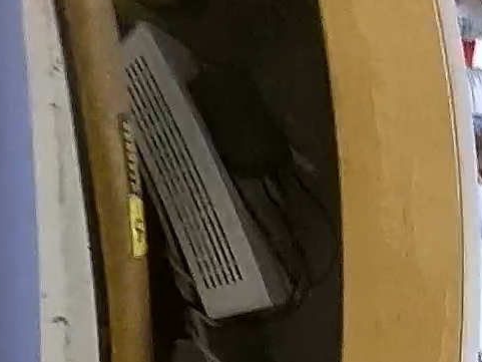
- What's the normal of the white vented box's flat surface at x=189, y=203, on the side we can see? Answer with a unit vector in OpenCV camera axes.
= (-0.35, -0.05, -0.94)
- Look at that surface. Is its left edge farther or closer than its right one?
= farther
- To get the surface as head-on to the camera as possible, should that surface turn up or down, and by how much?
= turn it down by 2°
